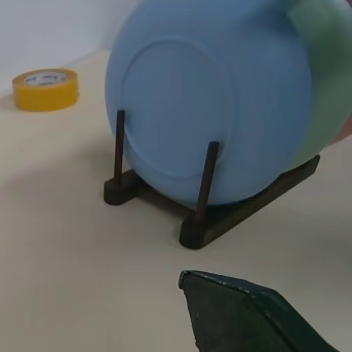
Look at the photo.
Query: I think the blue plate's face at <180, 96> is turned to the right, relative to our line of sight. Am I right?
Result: No
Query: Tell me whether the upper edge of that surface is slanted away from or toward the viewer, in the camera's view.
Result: Toward
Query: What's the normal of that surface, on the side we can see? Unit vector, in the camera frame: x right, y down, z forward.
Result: [-0.56, 0.34, -0.76]
